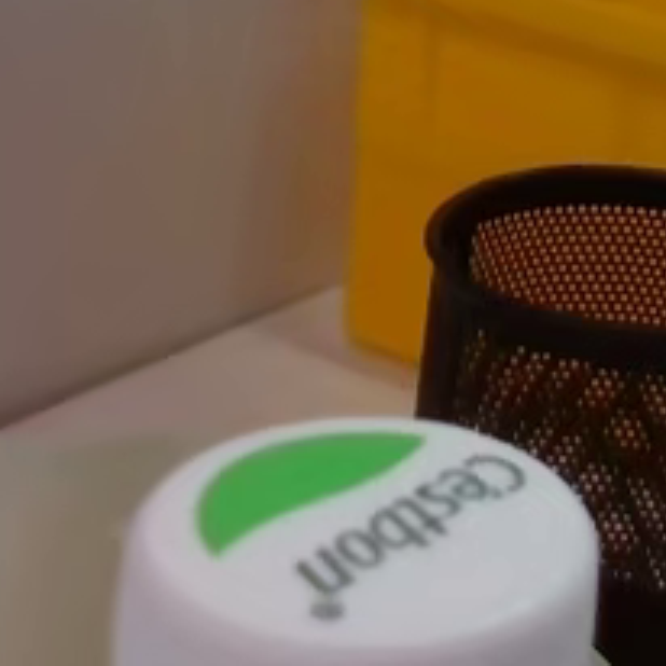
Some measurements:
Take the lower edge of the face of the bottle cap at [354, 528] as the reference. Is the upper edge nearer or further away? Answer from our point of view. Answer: further away
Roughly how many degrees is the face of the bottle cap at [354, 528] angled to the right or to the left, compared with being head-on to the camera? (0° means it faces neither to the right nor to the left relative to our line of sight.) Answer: 6 degrees right
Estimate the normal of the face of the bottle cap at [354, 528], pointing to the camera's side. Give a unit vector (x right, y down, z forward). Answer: x=0.06, y=-0.90, z=-0.44
